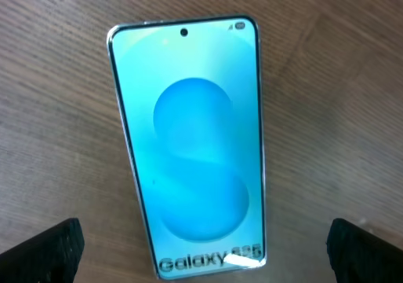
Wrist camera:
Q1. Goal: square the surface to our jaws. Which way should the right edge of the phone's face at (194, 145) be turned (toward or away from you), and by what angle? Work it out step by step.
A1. Normal (right, down, forward): x=0.09, y=0.28, z=-0.96
Line between the fingertips: x=1.00, y=0.01, z=-0.03
Result: Turn it 6 degrees toward me

